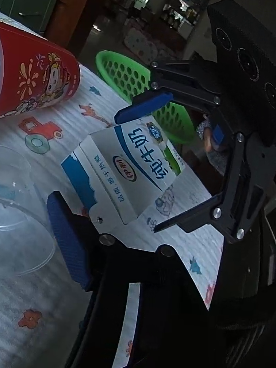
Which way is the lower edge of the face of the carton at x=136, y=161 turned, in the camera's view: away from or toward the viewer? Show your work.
Normal (right, down, forward): (0.68, -0.44, -0.58)
Result: toward the viewer
